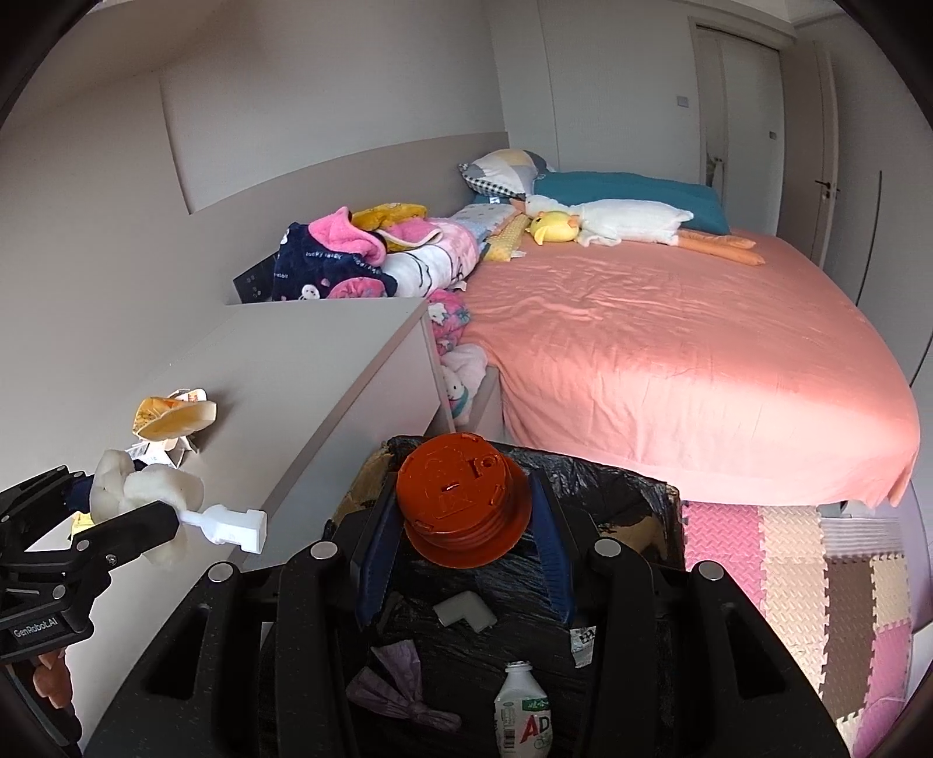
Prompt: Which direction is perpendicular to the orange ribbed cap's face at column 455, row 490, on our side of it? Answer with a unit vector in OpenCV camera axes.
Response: (-0.22, -0.65, -0.72)

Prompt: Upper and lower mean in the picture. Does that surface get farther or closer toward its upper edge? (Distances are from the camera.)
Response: farther

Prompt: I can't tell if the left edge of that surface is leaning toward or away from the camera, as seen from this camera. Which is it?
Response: away

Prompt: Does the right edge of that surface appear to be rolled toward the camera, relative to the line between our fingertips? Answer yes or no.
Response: yes

